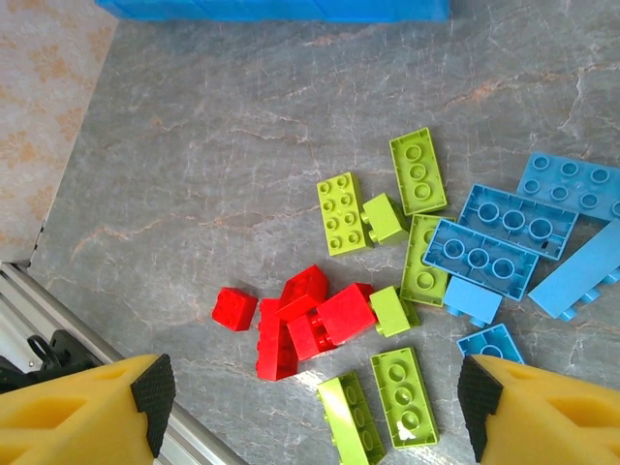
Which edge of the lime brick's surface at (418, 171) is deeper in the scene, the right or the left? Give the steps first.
Normal (right, down, forward): (-0.51, -0.17, -0.84)
Result: left
